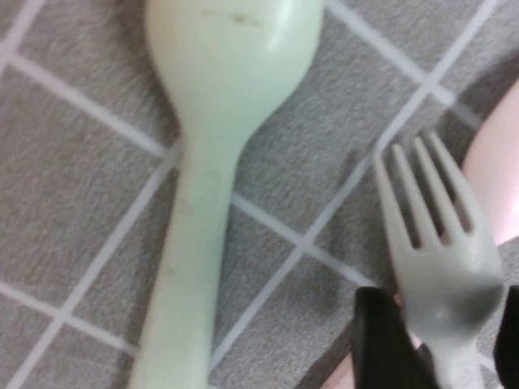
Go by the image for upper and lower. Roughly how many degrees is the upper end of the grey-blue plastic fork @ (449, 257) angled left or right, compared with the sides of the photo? left by 1°
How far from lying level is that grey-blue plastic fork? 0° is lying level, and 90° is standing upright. 23°
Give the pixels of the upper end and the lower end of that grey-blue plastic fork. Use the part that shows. (447, 132) and (451, 388)
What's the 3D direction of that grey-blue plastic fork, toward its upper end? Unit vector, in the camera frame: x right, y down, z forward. (0.02, -0.99, 0.11)
